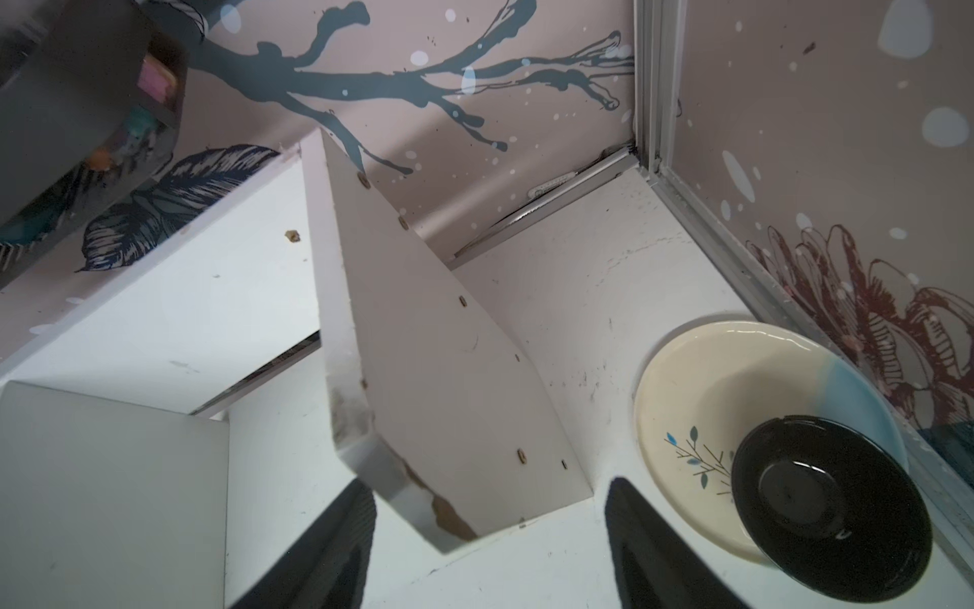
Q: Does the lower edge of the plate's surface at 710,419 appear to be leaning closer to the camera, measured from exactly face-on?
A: Yes
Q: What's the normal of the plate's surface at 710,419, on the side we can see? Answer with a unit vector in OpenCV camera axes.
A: x=-0.32, y=-0.41, z=-0.85
